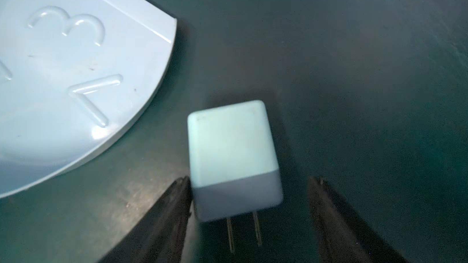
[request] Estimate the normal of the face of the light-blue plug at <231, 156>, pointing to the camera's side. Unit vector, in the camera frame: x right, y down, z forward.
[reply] [0.00, -0.10, -0.99]
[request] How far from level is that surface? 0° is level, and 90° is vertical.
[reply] 1°
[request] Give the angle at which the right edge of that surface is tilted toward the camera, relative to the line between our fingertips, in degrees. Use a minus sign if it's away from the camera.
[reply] -3
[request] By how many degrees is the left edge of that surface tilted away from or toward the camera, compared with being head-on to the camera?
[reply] away from the camera by 1°
